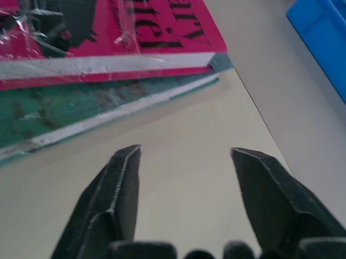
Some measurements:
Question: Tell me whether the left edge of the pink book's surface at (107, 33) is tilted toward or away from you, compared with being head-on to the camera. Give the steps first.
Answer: Normal (right, down, forward): (0.36, -0.42, -0.83)
Result: toward

